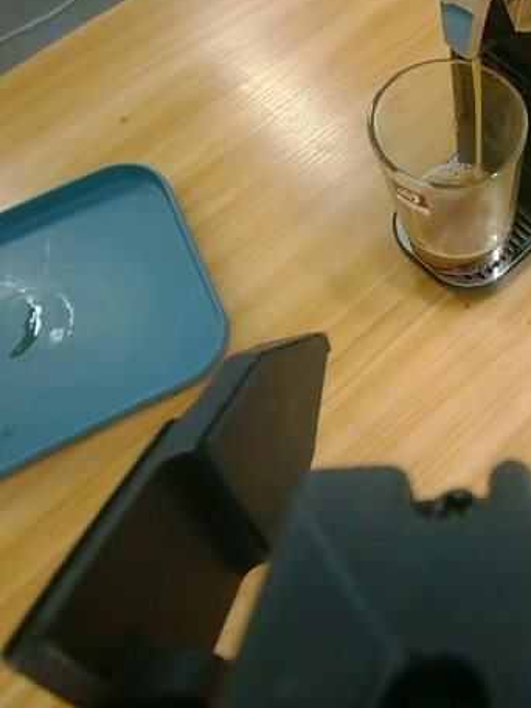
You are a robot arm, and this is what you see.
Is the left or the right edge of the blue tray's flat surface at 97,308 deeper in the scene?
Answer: left
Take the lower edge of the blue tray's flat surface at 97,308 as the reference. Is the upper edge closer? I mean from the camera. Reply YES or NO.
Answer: NO
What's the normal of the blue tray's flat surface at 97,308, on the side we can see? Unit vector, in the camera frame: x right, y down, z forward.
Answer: [-0.39, -0.33, -0.86]
